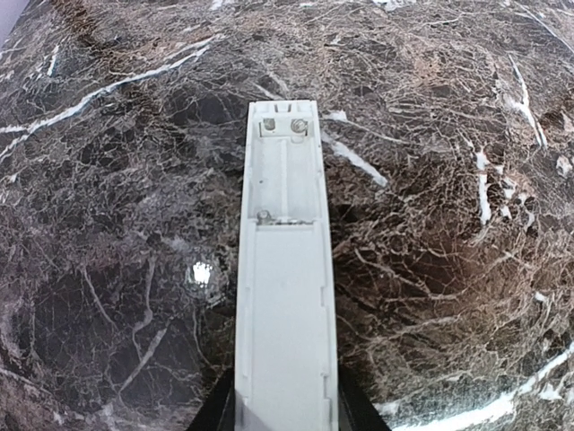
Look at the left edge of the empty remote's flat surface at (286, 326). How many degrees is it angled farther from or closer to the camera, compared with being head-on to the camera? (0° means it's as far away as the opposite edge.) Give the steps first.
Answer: Normal (right, down, forward): [-0.01, -0.48, -0.88]
Result: 0°
